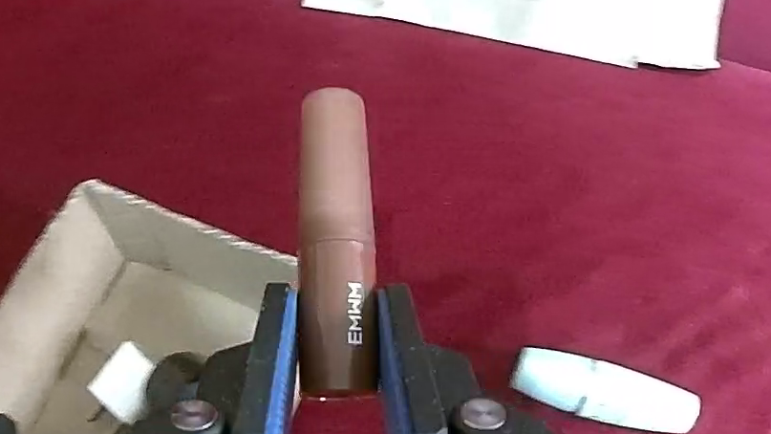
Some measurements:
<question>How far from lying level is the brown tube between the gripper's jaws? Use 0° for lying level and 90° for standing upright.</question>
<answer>6 degrees</answer>
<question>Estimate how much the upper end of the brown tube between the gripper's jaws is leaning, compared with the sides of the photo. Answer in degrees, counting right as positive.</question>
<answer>-1</answer>
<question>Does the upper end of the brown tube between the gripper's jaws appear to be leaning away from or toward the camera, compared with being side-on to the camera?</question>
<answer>away from the camera</answer>
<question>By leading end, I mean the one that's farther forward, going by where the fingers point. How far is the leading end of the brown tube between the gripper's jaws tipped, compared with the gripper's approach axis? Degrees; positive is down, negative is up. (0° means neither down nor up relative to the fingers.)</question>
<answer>-42</answer>
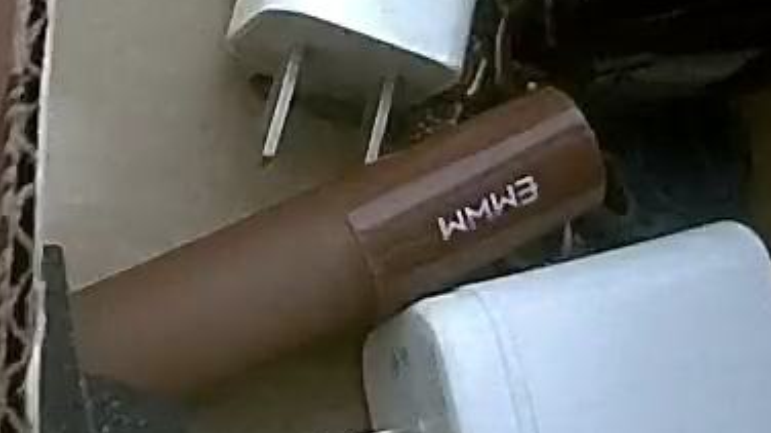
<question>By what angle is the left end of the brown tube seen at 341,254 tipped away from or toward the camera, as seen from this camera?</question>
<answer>6 degrees toward the camera</answer>
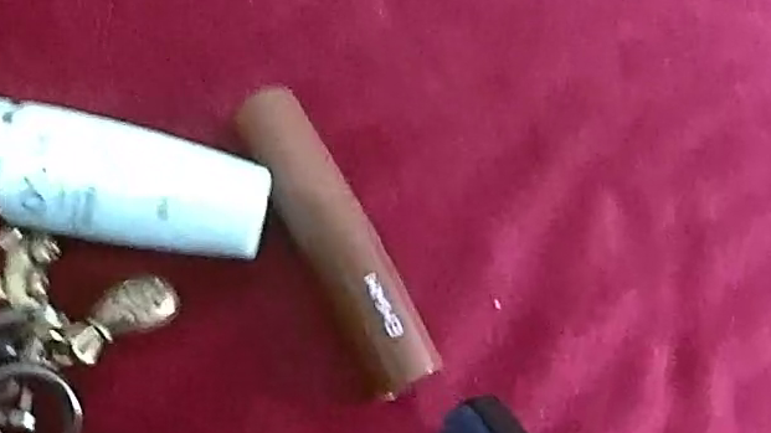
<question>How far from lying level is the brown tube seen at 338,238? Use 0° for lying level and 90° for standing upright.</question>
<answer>0 degrees</answer>
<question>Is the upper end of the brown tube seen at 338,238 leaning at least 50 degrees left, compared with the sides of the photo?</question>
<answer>no</answer>
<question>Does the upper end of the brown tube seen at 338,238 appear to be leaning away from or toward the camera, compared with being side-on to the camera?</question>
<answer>away from the camera</answer>
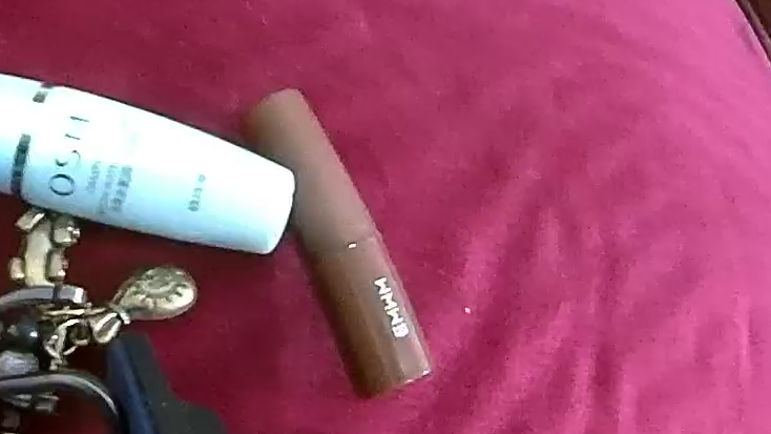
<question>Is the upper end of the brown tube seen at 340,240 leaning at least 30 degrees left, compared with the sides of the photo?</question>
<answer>no</answer>
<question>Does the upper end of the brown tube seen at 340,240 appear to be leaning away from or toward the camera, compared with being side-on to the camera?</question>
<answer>away from the camera</answer>
